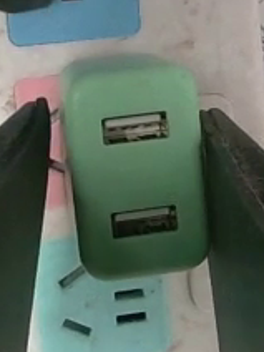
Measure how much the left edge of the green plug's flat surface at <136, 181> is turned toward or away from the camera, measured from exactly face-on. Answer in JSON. {"direction": "toward", "degrees": 8}
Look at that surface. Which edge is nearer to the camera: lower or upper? Upper
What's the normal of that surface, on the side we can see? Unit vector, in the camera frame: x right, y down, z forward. x=0.13, y=0.21, z=-0.97
